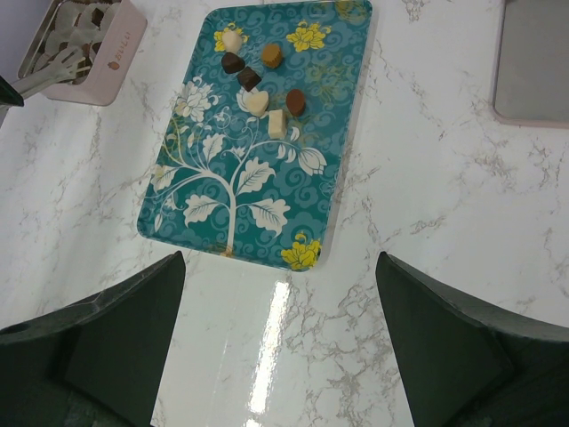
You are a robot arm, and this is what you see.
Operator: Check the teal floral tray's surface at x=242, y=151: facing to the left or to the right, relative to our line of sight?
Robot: left
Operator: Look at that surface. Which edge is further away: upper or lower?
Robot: upper
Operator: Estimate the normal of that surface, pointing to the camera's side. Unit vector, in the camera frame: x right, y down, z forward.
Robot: [-0.31, -0.27, -0.91]
